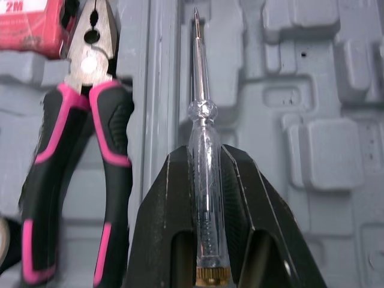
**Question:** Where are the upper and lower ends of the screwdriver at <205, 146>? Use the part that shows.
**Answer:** <195, 8> and <214, 285>

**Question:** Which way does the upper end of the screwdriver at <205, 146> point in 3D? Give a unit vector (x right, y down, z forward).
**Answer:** [-0.04, -0.92, 0.39]

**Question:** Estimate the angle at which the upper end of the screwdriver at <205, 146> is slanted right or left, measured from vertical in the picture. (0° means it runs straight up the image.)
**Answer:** 4 degrees left

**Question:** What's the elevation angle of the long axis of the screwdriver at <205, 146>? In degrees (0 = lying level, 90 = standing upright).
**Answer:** 13 degrees

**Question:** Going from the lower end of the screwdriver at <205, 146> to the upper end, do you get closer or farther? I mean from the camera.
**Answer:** Farther

